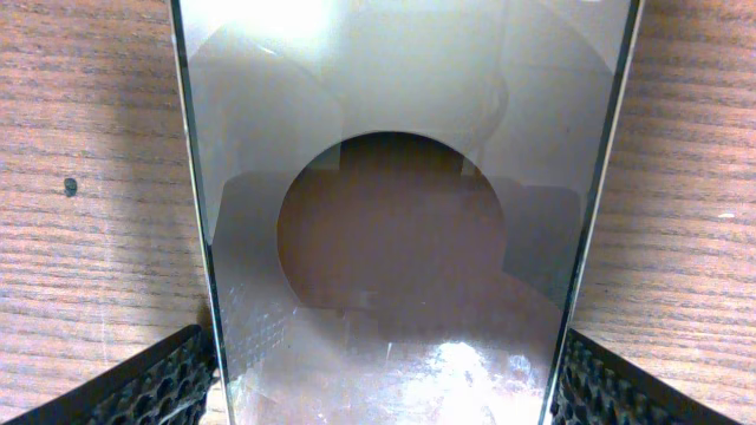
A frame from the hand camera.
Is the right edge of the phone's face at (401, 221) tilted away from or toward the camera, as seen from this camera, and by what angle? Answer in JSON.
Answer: {"direction": "away", "degrees": 3}
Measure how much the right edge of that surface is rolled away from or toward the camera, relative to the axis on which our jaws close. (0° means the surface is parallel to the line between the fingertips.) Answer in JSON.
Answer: {"direction": "none", "degrees": 0}
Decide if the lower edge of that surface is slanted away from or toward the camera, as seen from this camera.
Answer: away
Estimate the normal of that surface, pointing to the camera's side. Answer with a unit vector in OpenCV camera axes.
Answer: x=-0.01, y=0.31, z=-0.95
